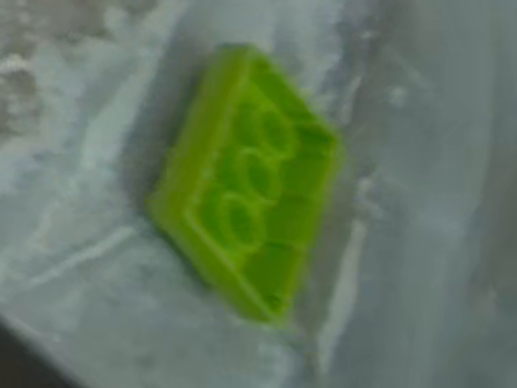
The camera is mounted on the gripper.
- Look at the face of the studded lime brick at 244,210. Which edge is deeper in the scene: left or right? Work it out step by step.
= Normal (right, down, forward): (0.83, -0.07, -0.56)
Result: Right.
